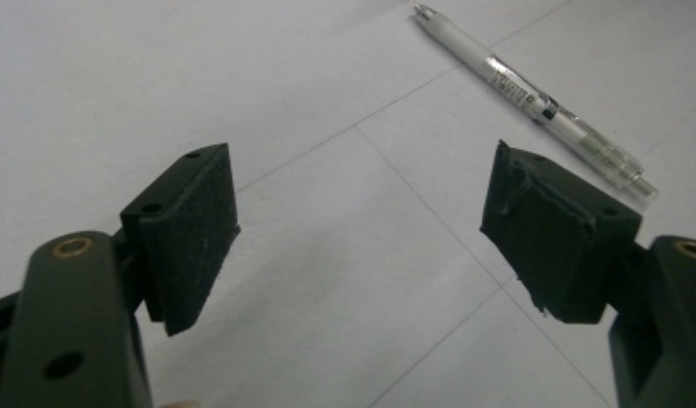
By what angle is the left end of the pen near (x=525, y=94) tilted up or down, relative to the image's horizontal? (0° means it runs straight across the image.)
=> 38 degrees up
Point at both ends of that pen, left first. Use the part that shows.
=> (x=412, y=7) and (x=655, y=195)
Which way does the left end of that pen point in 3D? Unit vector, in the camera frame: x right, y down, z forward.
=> (-0.67, -0.70, 0.24)
